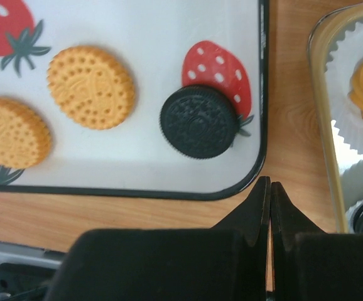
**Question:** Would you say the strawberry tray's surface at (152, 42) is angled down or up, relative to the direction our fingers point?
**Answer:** up

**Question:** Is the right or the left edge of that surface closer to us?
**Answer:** right

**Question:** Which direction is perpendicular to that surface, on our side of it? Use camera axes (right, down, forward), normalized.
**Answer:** (-0.34, 0.40, -0.85)

